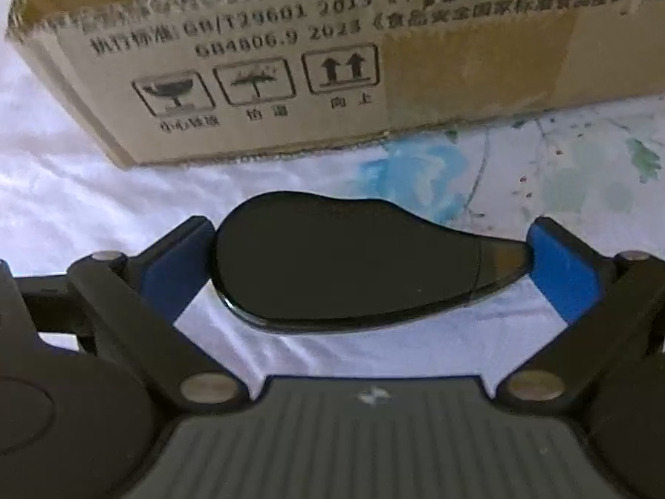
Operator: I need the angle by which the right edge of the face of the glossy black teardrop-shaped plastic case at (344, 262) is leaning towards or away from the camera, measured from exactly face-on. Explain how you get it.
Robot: Normal (right, down, forward): (-0.07, -0.35, -0.93)
Result: 3° towards
